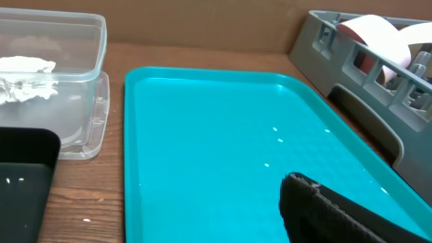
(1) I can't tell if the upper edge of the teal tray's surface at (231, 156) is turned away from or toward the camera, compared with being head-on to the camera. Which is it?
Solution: Away from the camera.
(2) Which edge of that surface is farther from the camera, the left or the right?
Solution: The right edge.
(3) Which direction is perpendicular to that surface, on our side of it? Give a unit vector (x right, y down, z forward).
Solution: x=0.22, y=-0.79, z=-0.58
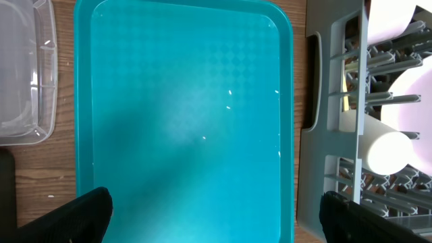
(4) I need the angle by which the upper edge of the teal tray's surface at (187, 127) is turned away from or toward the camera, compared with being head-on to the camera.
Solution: Toward the camera by 2 degrees.
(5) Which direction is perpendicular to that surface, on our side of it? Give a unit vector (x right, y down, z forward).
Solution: x=0.25, y=0.01, z=-0.97
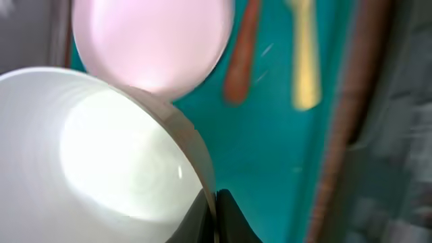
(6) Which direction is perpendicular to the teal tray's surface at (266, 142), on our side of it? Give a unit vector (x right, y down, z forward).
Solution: x=-0.16, y=0.10, z=-0.98
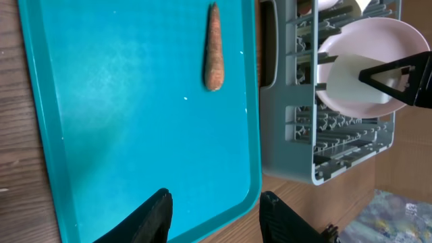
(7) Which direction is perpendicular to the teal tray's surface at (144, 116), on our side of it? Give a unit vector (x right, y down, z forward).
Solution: x=0.63, y=0.06, z=-0.78
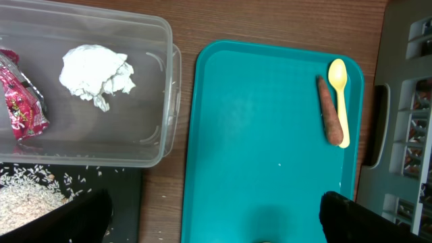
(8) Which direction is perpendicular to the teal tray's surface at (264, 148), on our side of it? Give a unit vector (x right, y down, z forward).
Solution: x=0.11, y=0.02, z=-0.99
